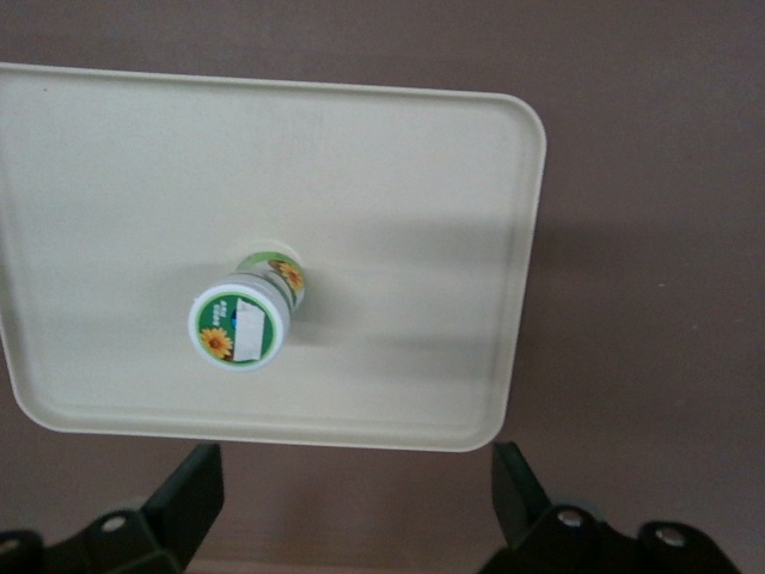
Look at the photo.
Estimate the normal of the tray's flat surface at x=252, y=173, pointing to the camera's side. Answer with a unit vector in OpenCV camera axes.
[0.00, 0.31, -0.95]
